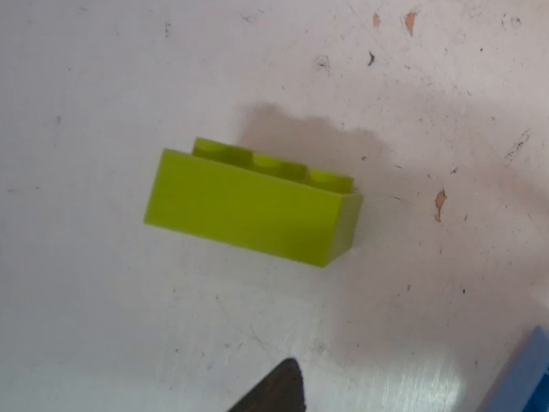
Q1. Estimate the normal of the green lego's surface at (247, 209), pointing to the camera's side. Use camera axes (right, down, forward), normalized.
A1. [-0.39, 0.07, -0.92]

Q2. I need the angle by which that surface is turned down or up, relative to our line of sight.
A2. 5° down

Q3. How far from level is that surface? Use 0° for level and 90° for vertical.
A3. 2°

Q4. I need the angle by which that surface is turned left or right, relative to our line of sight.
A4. 26° left

